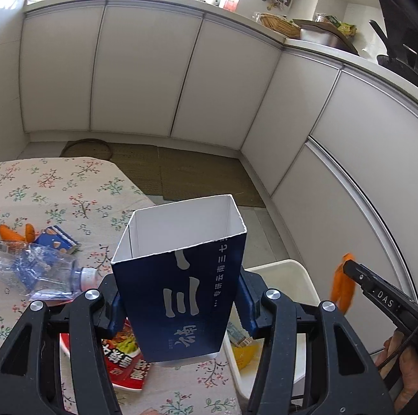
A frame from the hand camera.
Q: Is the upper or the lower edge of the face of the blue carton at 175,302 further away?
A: lower
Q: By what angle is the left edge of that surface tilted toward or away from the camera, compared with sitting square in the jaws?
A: 8 degrees toward
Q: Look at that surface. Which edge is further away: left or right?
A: right
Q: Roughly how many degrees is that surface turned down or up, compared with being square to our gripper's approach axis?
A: 5 degrees down
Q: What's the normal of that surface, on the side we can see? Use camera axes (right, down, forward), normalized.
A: x=0.27, y=0.34, z=-0.90
